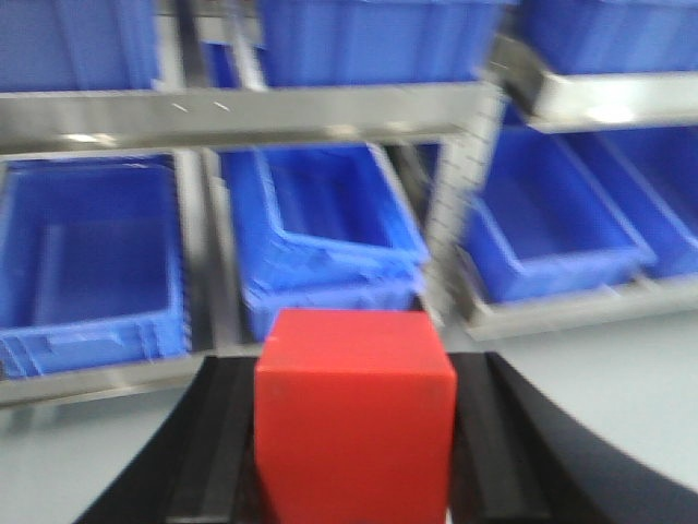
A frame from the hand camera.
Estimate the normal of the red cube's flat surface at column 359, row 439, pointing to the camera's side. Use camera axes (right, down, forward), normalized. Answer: [0.10, 0.34, -0.93]
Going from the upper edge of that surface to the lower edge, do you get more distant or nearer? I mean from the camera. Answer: More distant.
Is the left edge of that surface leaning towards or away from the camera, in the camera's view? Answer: Towards.
